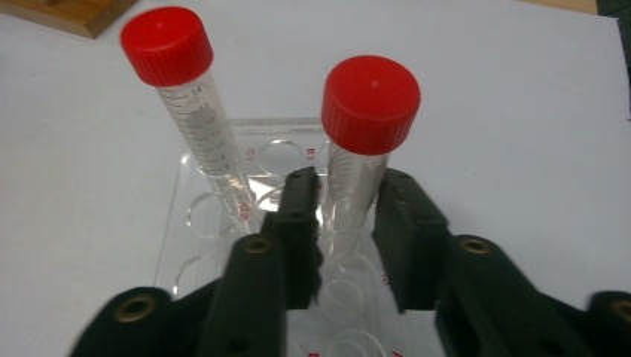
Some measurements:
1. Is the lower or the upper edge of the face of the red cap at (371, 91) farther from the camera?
upper
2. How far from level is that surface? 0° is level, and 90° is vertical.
3 degrees
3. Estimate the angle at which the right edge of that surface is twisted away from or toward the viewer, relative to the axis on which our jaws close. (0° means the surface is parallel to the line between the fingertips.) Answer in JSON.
{"direction": "away", "degrees": 1}
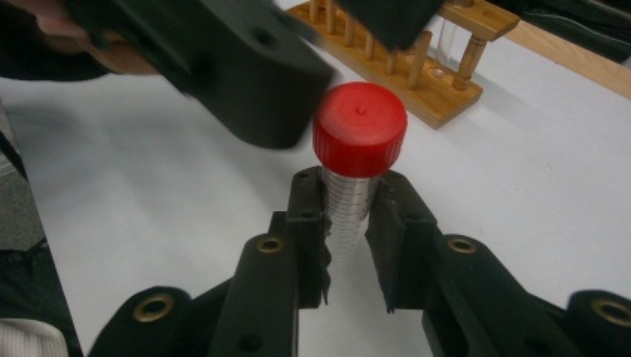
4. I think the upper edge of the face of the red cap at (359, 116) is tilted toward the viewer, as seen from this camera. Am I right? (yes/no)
no
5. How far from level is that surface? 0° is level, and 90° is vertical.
11 degrees
